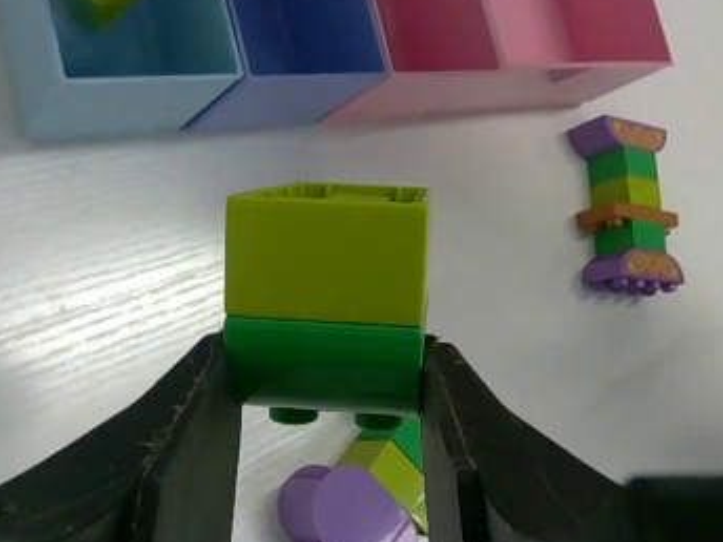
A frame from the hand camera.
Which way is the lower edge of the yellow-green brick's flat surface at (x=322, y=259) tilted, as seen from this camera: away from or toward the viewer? Away.
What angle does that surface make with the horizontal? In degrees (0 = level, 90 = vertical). 43°.
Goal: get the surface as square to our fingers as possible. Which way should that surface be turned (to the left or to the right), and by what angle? Turn it 7° right.
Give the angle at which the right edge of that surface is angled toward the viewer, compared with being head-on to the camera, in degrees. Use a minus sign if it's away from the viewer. 8
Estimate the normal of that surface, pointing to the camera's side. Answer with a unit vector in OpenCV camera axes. [-0.09, 0.15, -0.98]
